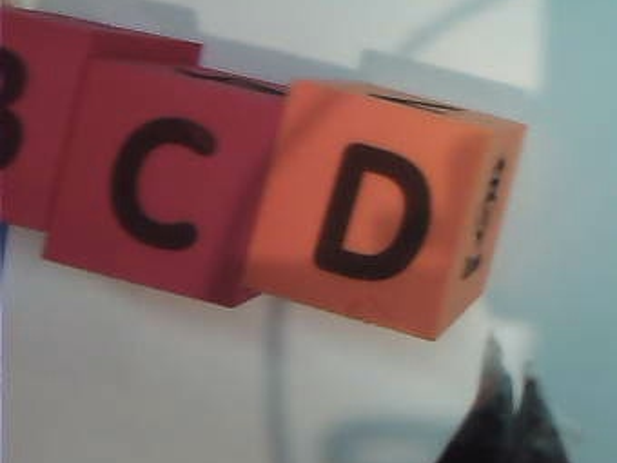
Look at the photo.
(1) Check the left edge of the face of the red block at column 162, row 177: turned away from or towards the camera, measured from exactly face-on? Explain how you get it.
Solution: Normal (right, down, forward): x=-0.39, y=0.15, z=-0.91
Result: away from the camera
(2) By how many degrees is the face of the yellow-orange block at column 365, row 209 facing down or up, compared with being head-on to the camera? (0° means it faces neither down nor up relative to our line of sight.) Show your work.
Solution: Normal (right, down, forward): x=-0.39, y=0.15, z=-0.91
Result: 8 degrees down
